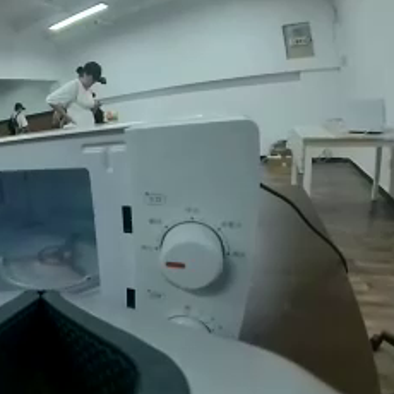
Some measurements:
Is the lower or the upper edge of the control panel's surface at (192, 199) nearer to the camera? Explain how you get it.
Normal (right, down, forward): x=-0.08, y=0.30, z=-0.95
Result: Upper
